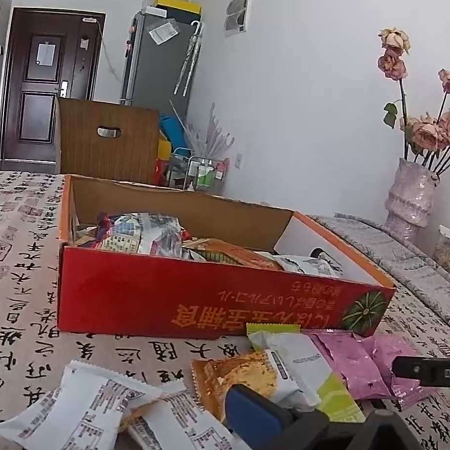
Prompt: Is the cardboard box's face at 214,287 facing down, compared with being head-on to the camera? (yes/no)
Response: Yes

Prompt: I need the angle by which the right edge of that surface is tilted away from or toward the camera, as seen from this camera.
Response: Away by 22°

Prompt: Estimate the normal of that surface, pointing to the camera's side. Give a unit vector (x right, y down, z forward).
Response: (0.34, 0.40, -0.85)

